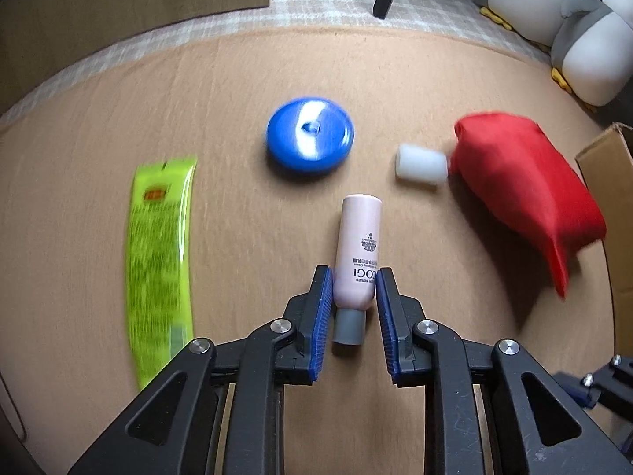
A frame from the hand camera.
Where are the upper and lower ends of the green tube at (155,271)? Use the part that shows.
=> (166,152) and (169,390)
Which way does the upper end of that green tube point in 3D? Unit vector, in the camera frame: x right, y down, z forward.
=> (-0.16, -0.94, 0.31)
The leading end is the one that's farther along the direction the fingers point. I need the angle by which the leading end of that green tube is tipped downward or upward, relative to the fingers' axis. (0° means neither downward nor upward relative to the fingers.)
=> 50 degrees up.
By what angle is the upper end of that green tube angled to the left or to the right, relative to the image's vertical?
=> 1 degree left.
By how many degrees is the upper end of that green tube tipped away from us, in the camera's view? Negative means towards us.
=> 15
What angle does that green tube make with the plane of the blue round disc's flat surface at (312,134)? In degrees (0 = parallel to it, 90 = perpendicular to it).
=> 7 degrees.
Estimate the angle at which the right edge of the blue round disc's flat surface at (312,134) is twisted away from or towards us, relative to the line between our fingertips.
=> 11 degrees away.
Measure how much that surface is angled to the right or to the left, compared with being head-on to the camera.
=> 4 degrees right.
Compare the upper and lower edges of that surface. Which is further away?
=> Upper.
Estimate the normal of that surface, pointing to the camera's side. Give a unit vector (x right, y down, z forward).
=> (0.07, -0.20, -0.98)
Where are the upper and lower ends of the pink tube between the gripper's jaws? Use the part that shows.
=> (365,194) and (345,350)
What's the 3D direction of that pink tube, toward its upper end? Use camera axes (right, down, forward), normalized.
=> (0.16, -0.97, 0.19)
